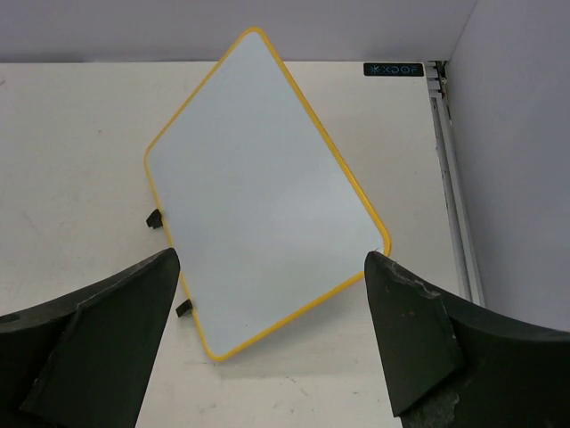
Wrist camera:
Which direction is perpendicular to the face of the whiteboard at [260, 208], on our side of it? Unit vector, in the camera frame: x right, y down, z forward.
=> x=-0.58, y=-0.10, z=-0.81
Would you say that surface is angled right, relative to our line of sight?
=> no
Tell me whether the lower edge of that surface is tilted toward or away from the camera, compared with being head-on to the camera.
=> toward
